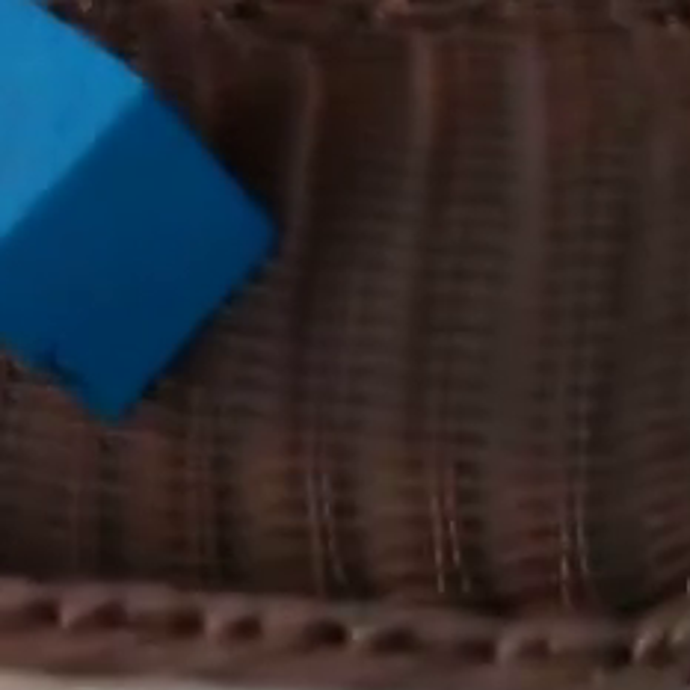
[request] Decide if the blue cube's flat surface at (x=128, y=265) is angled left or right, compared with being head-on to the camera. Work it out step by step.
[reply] Normal (right, down, forward): [0.65, 0.49, -0.58]
Result: right
